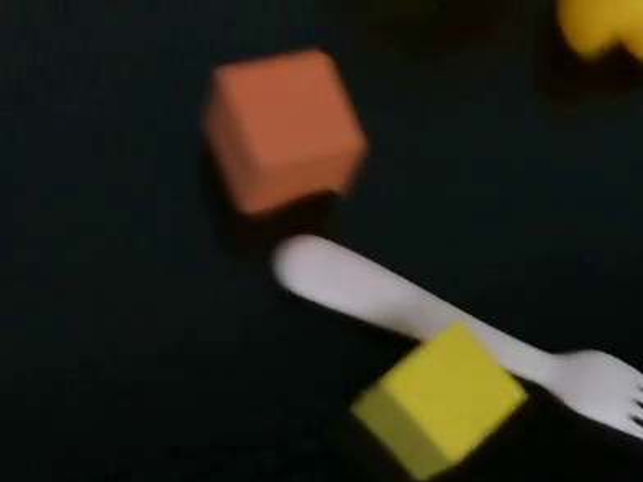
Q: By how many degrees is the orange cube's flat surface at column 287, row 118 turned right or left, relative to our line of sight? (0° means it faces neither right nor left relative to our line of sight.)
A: 12° right
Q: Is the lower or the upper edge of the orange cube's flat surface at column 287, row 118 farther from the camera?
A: upper
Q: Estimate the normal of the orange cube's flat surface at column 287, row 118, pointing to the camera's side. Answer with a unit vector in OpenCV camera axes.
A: [0.20, -0.42, -0.89]
